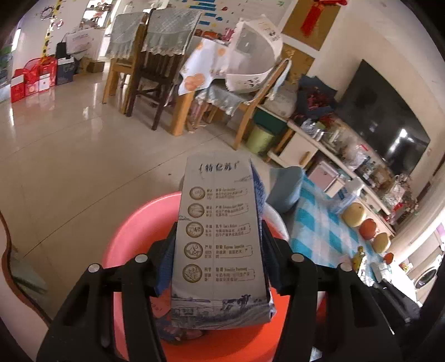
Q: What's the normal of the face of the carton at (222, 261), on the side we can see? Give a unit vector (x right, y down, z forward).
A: (-0.11, -0.63, -0.77)
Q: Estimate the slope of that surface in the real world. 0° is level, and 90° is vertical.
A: 29 degrees
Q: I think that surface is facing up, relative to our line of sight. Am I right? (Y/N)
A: Y
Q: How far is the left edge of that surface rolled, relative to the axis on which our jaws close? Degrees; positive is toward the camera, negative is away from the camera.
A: -8
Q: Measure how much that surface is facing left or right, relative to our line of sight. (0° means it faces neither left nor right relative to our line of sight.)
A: Left by 6 degrees
